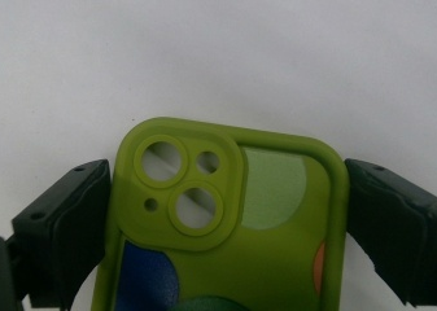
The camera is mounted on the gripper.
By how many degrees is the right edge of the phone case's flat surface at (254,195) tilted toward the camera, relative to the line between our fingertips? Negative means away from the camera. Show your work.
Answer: Normal (right, down, forward): x=0.08, y=-0.11, z=-0.99
Line between the fingertips: x=1.00, y=0.01, z=0.07
Result: 0
